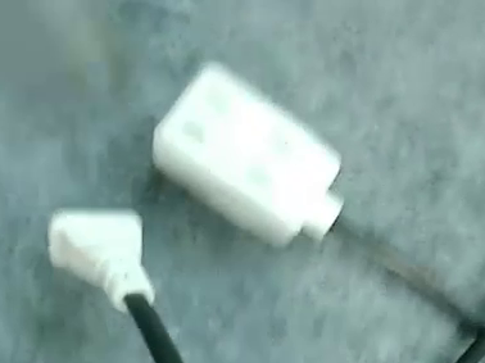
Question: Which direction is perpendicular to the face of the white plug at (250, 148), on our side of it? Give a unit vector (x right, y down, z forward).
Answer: [0.15, -0.34, -0.93]

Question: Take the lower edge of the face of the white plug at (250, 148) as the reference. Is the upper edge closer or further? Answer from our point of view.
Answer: further

